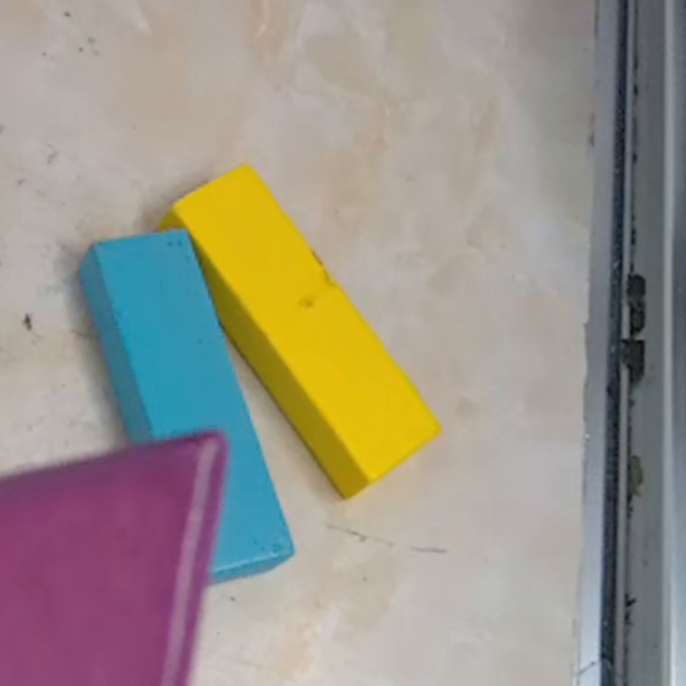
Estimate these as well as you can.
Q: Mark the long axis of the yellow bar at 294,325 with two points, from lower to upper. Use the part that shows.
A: 389,471 and 203,183
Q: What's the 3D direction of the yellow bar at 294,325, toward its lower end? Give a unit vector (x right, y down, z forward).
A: (0.55, 0.83, -0.08)
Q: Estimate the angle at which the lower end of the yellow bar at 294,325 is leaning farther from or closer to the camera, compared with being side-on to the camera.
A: Closer by 7°
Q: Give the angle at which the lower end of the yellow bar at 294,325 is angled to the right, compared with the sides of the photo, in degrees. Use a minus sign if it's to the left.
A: 33
